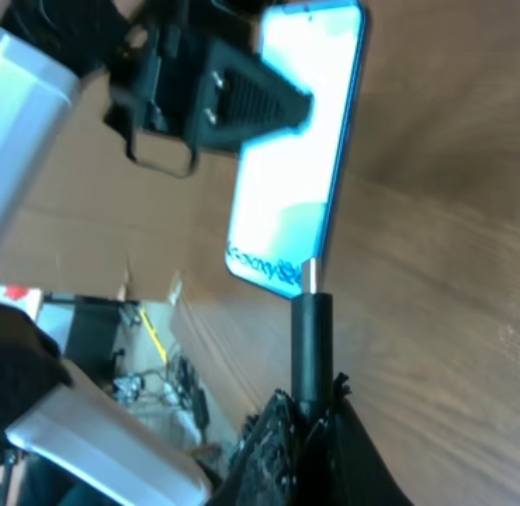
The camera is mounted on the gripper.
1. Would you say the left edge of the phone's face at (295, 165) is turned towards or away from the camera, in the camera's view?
away
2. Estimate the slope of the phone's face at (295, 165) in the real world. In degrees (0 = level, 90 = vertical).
13 degrees
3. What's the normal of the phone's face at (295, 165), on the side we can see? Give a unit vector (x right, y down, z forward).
(-0.75, -0.01, -0.66)
